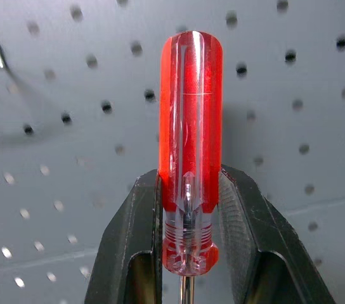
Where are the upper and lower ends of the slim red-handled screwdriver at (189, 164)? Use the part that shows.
(191, 31) and (186, 303)
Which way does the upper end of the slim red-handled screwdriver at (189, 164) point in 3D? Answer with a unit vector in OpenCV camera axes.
x=0.01, y=-1.00, z=-0.06
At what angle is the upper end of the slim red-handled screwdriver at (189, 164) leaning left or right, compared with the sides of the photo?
1° right
